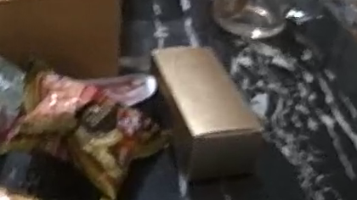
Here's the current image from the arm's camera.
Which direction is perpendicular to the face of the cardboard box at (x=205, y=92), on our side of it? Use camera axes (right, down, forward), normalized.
(0.09, -0.82, -0.56)
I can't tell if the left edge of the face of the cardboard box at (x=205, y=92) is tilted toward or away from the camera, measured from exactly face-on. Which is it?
toward the camera
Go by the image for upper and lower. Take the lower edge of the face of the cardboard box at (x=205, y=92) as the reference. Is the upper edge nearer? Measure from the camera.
no
